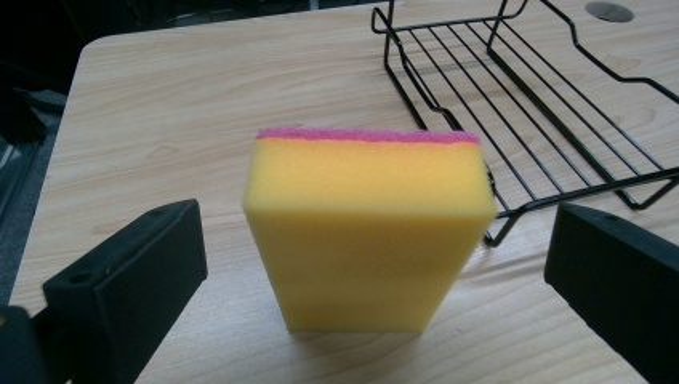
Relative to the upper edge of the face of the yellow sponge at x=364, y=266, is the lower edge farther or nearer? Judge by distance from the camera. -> farther
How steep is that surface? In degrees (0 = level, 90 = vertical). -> 88 deg
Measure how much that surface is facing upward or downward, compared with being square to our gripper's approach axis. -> 34 deg downward
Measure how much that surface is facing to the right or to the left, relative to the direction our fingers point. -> 1 deg to the left
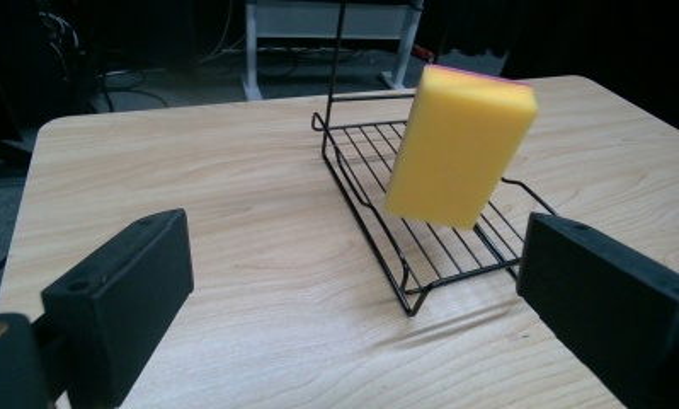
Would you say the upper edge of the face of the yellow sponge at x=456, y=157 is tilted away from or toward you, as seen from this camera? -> toward me
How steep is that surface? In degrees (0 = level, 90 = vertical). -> 89 deg
